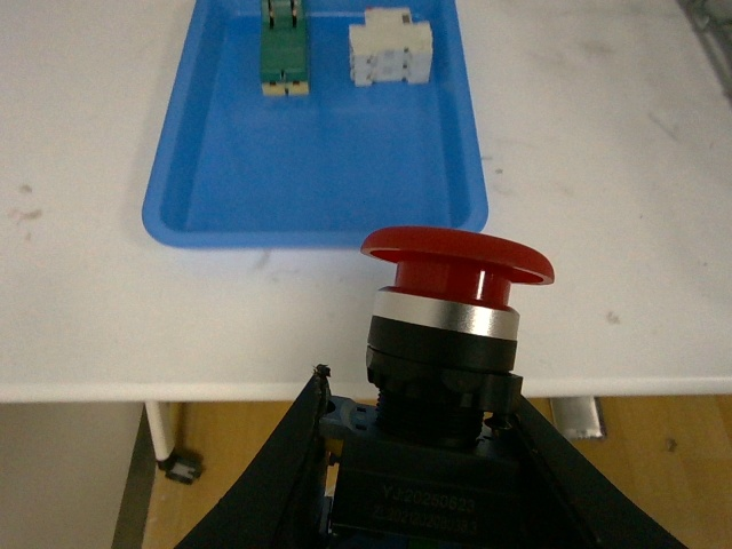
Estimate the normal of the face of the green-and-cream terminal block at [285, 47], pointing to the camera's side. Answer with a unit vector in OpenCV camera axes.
[-0.01, -0.36, -0.93]

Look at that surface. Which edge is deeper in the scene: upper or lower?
Upper.

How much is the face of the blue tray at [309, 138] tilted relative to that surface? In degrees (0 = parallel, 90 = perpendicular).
5°.

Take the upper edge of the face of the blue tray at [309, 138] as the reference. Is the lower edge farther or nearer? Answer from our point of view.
Nearer.

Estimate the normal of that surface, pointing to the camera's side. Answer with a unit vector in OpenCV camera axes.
[0.01, -0.44, -0.90]

